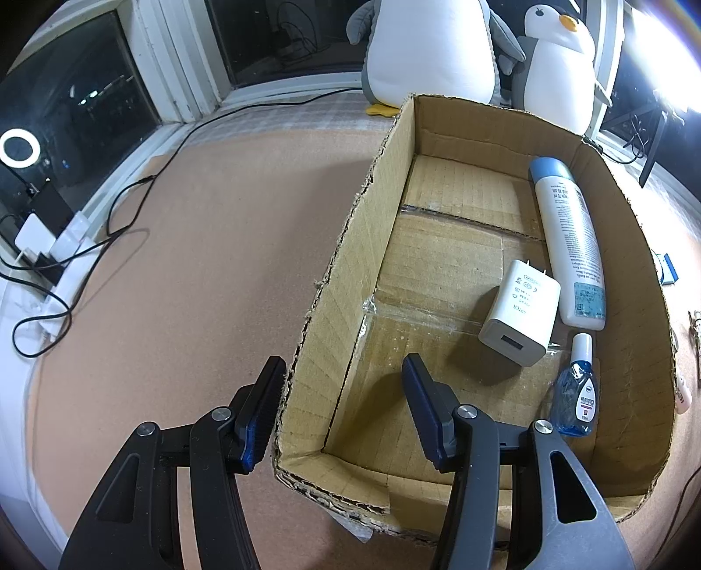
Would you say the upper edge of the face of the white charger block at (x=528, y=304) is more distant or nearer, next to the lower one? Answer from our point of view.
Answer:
more distant
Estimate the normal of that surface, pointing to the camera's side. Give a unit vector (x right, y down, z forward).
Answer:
x=-0.05, y=-0.57, z=-0.82
